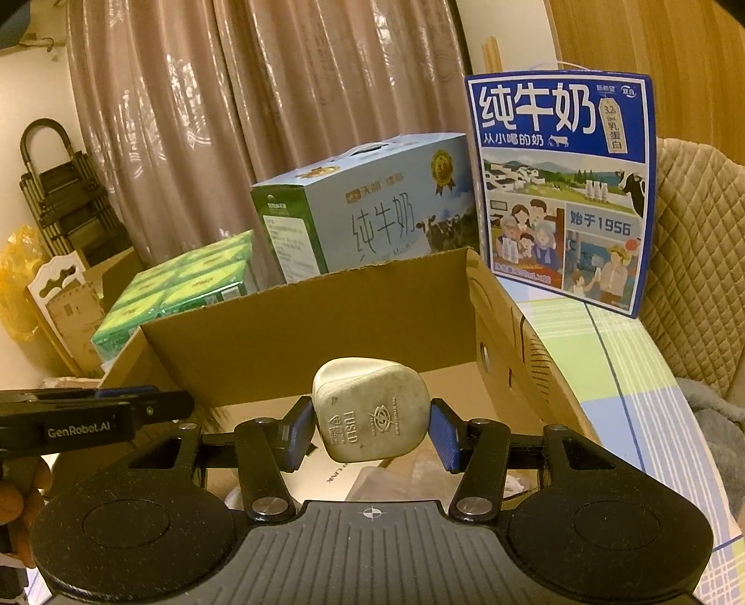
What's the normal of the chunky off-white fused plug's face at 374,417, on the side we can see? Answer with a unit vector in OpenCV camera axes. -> (0.11, 0.03, -0.99)
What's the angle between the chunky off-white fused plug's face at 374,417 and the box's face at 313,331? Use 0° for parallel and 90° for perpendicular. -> 30°
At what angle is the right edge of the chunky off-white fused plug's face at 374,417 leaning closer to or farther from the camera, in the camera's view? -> Farther from the camera by 7°
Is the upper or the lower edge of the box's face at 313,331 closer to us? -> The upper edge
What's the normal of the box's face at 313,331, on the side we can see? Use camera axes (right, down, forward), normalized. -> (0.06, 0.52, -0.85)
